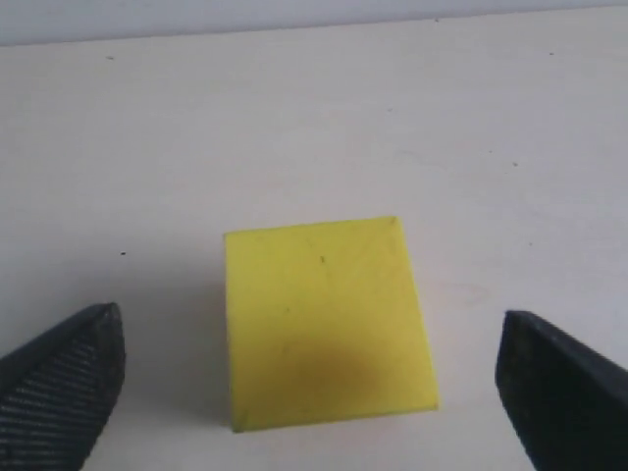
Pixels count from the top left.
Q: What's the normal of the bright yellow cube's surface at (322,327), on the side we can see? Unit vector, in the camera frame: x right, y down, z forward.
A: x=0.03, y=-0.38, z=-0.93
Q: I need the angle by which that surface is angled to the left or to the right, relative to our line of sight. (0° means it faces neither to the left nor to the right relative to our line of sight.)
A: Right by 3°
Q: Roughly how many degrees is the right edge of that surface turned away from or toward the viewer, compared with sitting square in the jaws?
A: Away by 1°
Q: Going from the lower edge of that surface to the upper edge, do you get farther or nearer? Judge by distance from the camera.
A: Farther
